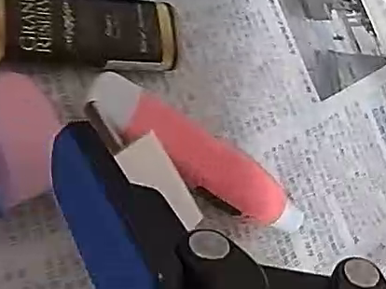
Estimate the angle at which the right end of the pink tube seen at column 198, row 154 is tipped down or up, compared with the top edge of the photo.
36° down
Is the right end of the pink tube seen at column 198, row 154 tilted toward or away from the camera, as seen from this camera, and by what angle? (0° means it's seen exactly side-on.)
26° away
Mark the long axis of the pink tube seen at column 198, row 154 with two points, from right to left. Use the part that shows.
column 298, row 227 and column 95, row 80
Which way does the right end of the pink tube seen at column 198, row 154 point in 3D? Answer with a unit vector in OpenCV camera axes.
x=0.75, y=0.53, z=0.39
